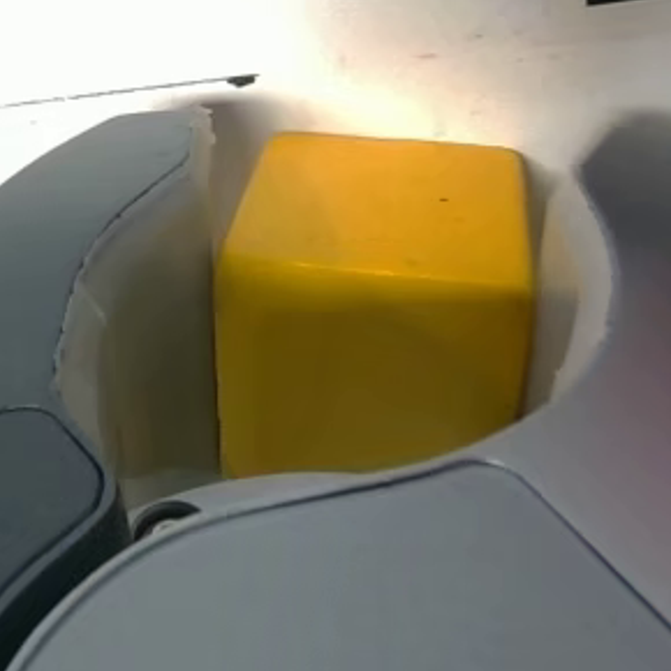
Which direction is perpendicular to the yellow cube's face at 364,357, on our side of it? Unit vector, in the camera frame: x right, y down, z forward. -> x=-0.12, y=0.53, z=-0.84
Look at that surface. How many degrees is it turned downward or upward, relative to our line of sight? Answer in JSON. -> {"direction": "down", "degrees": 34}
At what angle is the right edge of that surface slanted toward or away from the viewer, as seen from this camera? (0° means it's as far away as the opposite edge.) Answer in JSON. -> {"direction": "toward", "degrees": 7}
